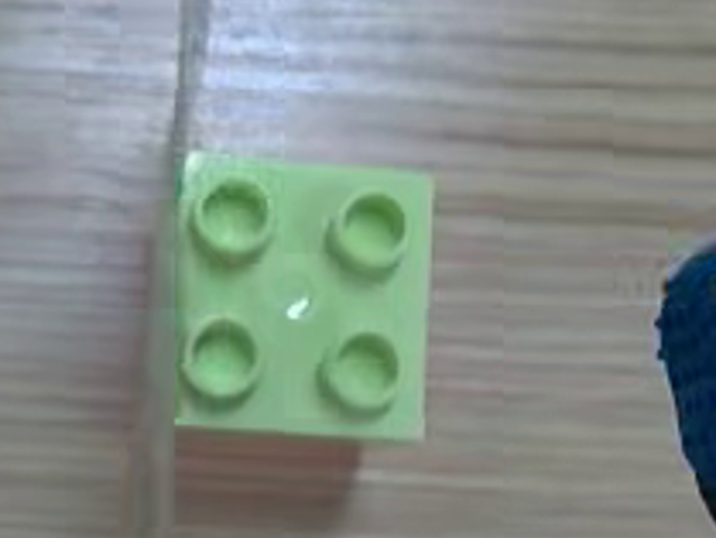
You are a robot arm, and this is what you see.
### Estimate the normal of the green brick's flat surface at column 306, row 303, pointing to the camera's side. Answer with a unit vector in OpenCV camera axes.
(0.15, -0.09, -0.98)

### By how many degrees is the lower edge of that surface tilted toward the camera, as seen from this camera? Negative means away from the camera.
4

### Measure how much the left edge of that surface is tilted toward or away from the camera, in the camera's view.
6 degrees toward the camera

